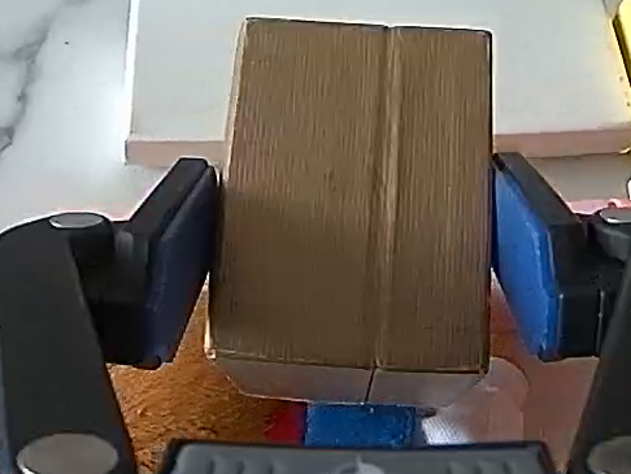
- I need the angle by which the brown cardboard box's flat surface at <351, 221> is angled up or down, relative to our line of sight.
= Up by 11°.
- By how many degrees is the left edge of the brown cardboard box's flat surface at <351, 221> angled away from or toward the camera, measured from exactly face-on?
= Away by 1°.
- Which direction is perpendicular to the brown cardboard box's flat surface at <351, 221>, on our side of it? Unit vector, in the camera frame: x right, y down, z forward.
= (-0.06, -0.18, -0.98)
